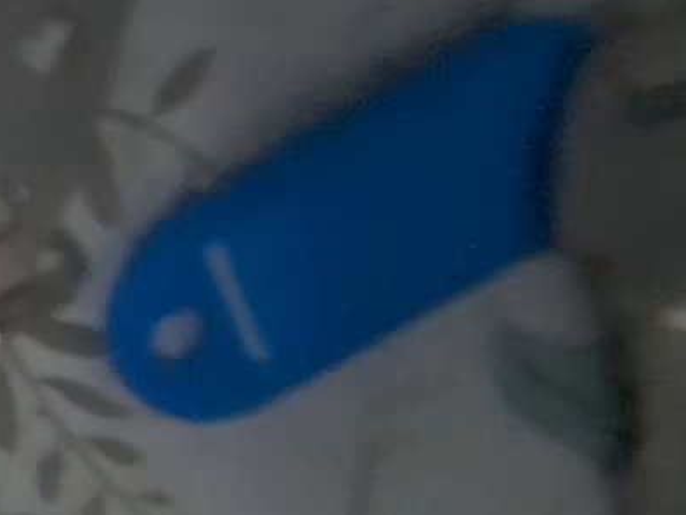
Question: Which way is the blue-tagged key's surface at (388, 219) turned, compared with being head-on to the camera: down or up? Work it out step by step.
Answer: Normal (right, down, forward): [0.64, 0.26, -0.72]
Result: down

